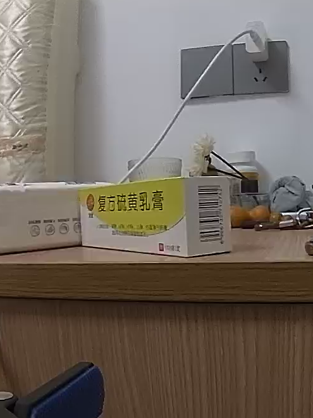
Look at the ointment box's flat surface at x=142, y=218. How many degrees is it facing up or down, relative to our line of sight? down by 4 degrees
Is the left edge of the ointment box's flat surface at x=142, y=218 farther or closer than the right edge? farther
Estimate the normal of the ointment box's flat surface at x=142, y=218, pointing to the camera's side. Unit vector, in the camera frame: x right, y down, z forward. (-0.83, 0.03, -0.55)
